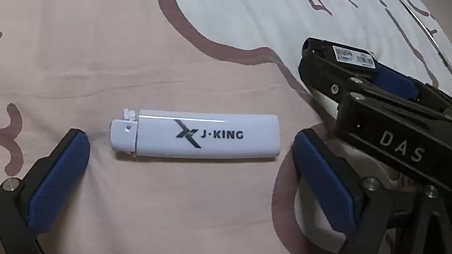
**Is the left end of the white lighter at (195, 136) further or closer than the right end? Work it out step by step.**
Ends: left (110, 133); right (279, 133)
Axis, right to left (right, down, forward): x=-0.96, y=0.01, z=-0.27
Result: Closer

